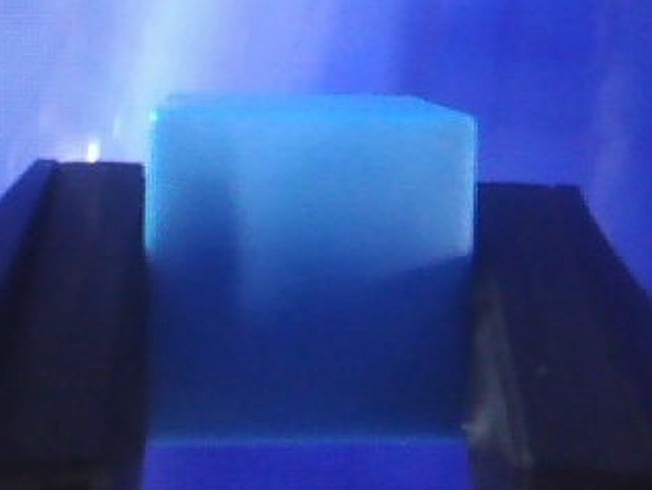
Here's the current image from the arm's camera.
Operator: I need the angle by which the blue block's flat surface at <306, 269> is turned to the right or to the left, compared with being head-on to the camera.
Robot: To the right by 5 deg
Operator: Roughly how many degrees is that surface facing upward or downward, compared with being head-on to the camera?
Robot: Downward by 16 deg
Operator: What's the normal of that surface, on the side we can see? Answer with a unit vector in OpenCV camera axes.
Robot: (0.10, 0.25, -0.96)
